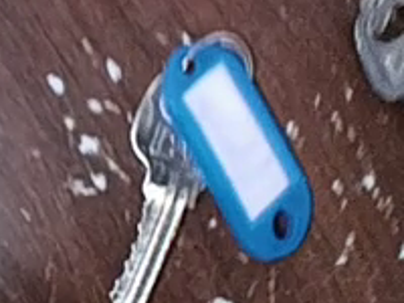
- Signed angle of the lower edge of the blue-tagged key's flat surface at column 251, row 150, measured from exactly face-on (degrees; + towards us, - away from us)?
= 6
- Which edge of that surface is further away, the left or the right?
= the right edge
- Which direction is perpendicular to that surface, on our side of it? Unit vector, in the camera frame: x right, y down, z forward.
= (0.43, -0.09, -0.90)
